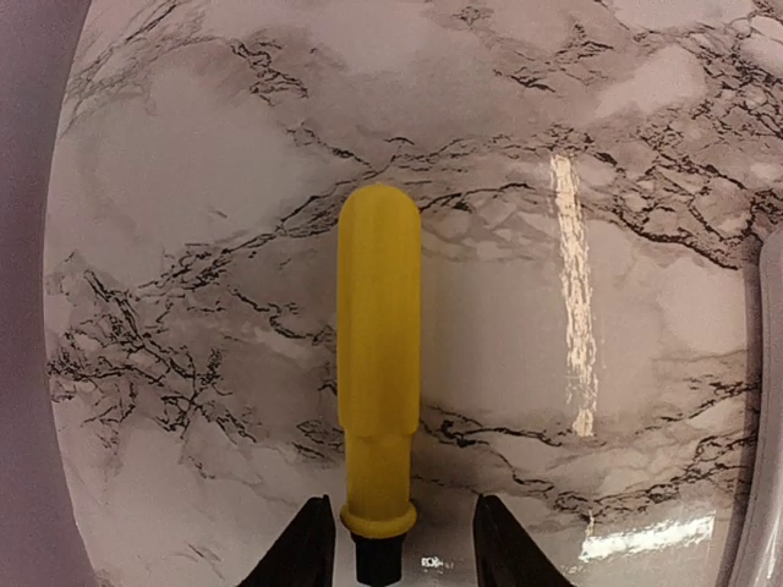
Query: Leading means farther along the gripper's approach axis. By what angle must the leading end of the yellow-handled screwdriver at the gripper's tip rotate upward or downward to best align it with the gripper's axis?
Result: turn it down by 66°
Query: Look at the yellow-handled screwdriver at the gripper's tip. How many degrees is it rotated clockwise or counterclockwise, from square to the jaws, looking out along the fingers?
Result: CW by 2°
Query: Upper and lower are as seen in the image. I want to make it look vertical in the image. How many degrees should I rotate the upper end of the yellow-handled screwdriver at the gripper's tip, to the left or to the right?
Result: 0°
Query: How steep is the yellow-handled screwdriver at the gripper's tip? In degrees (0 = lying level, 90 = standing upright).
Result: 1°
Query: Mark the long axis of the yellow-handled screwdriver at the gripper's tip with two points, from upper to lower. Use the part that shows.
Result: (380, 185) and (378, 586)
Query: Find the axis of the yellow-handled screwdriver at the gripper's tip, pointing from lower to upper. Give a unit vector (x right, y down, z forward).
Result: x=0.01, y=-1.00, z=0.03
